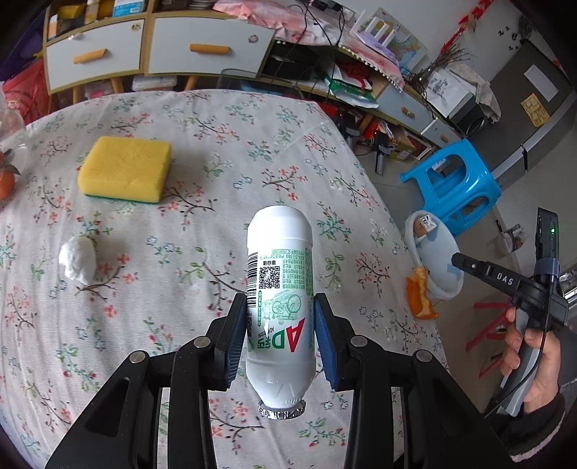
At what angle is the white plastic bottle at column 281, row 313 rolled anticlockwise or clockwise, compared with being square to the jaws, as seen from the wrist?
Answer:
Anticlockwise by 1 degree
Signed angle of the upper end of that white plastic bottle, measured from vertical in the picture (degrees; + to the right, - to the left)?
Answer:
0
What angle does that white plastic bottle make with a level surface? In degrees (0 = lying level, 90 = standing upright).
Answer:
4 degrees
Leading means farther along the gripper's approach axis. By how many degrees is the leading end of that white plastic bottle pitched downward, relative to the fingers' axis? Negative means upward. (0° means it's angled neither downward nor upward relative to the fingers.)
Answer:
-53
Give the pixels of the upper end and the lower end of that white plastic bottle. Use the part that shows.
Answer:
column 280, row 205 and column 281, row 419
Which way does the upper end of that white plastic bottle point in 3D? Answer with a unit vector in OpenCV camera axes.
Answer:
x=-0.02, y=-0.92, z=0.40
